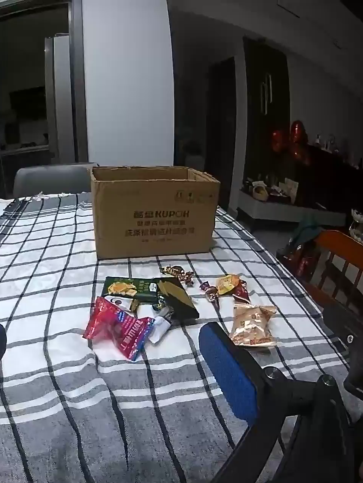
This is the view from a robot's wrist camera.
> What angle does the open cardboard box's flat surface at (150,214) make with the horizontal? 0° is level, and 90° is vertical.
88°.
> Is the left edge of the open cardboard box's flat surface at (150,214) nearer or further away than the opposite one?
Nearer.
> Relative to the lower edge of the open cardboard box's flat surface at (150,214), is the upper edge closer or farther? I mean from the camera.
Closer.
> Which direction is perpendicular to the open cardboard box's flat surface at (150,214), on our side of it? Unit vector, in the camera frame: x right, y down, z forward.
(0.34, 0.48, -0.81)
